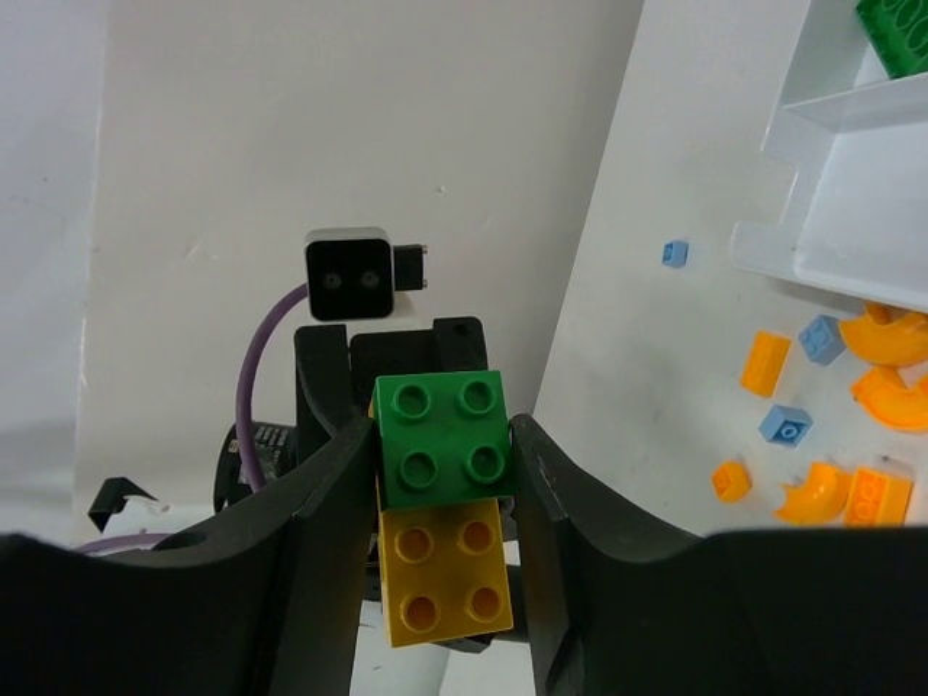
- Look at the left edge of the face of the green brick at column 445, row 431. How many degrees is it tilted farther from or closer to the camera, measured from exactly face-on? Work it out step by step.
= Normal (right, down, forward): [0.16, -0.35, -0.92]
Result: 8 degrees closer
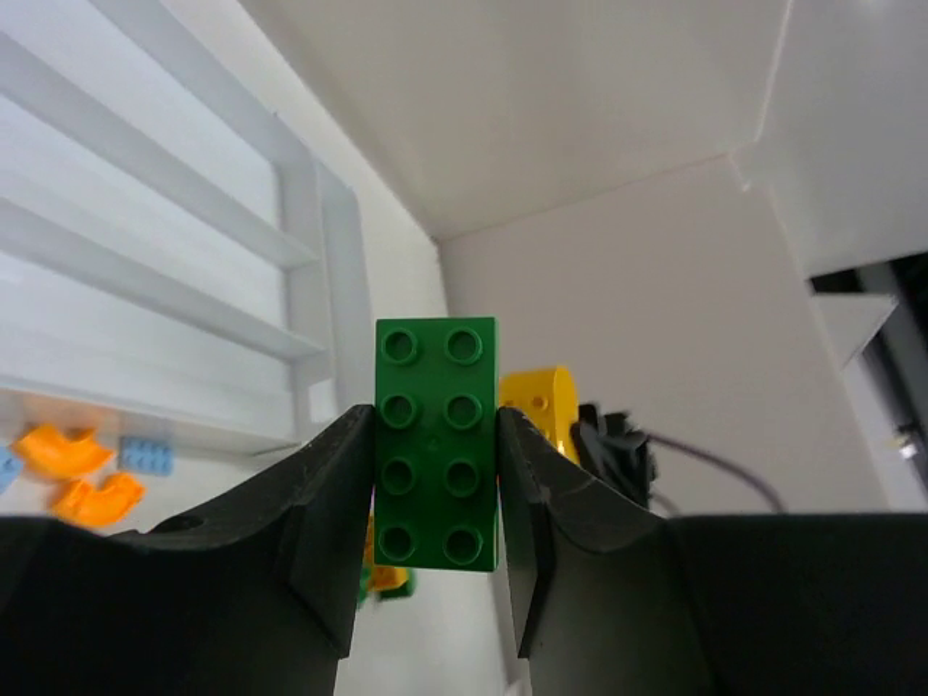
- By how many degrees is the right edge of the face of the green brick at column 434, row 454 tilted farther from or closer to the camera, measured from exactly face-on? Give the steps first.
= Normal (right, down, forward): [-0.09, -0.10, -0.99]
Result: 8 degrees closer
